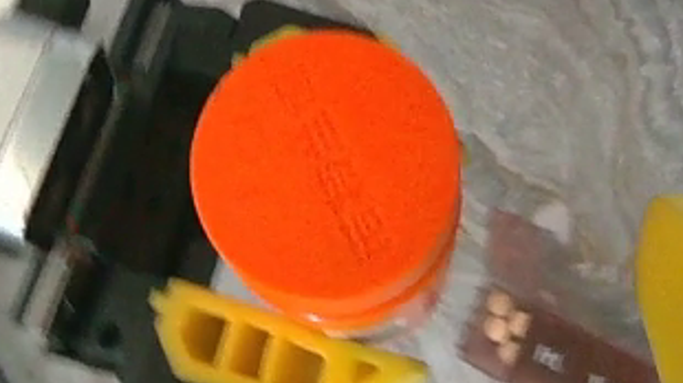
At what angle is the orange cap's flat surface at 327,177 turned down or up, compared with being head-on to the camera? 13° up
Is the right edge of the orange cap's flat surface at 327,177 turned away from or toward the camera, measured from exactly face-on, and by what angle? 1° away from the camera
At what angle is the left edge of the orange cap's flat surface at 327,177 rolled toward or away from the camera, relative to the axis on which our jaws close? 0°
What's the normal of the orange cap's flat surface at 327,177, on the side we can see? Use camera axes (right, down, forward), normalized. [0.03, -0.22, -0.98]
